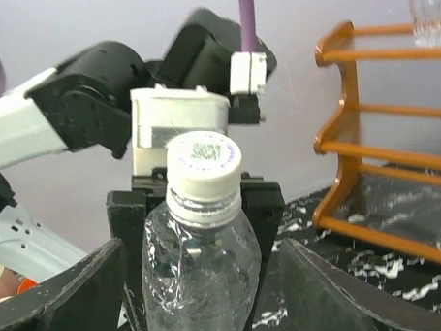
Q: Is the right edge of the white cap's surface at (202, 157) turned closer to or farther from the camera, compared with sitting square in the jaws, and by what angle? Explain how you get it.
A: Normal (right, down, forward): (0.03, -0.77, -0.64)
Line between the fingertips: (1.00, -0.01, 0.04)
Result: 0 deg
